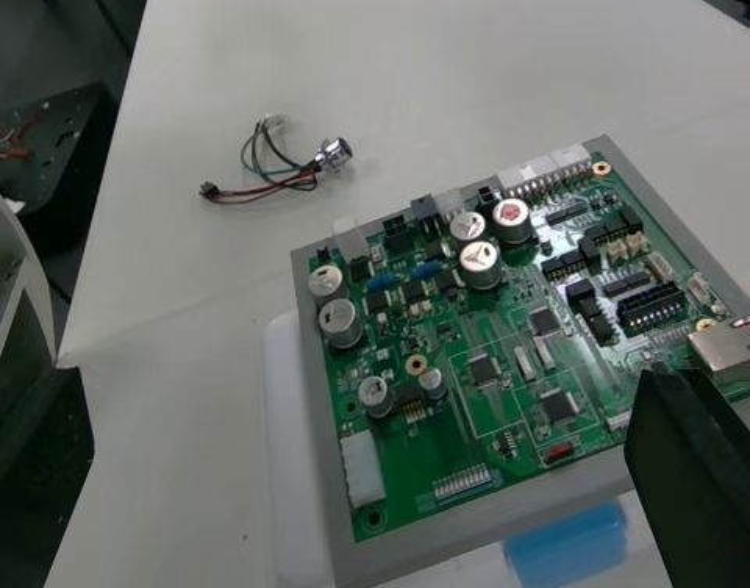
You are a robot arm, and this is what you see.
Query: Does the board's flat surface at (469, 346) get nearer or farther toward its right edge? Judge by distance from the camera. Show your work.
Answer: Normal (right, down, forward): x=-0.28, y=-0.55, z=-0.79
Result: Nearer
